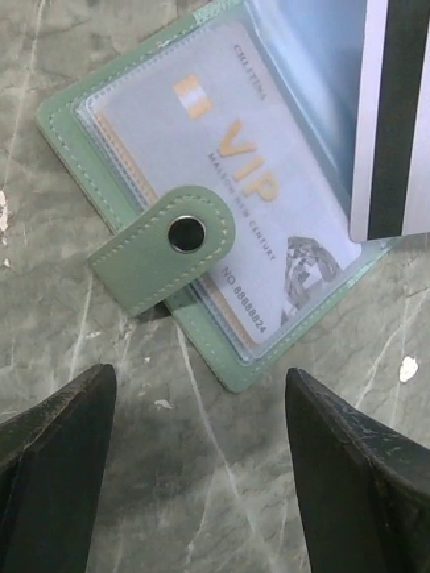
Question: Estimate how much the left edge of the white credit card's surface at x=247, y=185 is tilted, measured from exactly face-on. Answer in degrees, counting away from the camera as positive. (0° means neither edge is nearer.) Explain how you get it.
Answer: Normal (right, down, forward): x=0.42, y=0.04, z=-0.91
Result: -29

